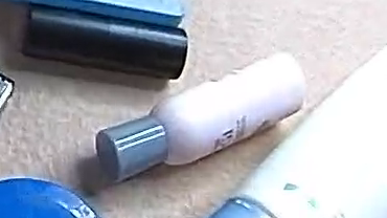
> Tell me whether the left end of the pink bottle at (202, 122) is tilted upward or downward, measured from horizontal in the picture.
downward
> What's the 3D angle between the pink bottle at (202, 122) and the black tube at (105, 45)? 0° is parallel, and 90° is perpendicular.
30 deg
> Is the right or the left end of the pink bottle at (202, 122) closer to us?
the left end
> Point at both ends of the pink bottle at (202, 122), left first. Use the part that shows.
(97, 164) and (303, 76)
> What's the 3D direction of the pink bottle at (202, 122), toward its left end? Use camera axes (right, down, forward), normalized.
x=-0.83, y=0.31, z=-0.47
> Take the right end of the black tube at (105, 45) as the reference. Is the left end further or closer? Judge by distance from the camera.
closer
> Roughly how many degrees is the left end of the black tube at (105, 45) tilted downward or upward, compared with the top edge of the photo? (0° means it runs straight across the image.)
upward by 12 deg
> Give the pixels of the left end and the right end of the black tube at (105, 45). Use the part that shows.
(22, 28) and (186, 63)
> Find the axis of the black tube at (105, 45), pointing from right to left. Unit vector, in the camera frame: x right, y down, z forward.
x=-0.91, y=-0.19, z=-0.37
